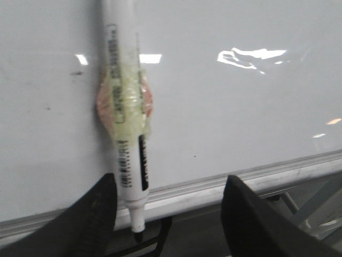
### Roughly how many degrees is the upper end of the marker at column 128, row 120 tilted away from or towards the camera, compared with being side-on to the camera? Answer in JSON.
{"direction": "towards", "degrees": 4}

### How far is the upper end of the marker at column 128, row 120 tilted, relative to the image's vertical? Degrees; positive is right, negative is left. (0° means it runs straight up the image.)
-4

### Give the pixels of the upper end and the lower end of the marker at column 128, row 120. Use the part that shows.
column 118, row 0 and column 136, row 241

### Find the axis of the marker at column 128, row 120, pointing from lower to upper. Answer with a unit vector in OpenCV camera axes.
x=-0.06, y=-0.99, z=-0.10

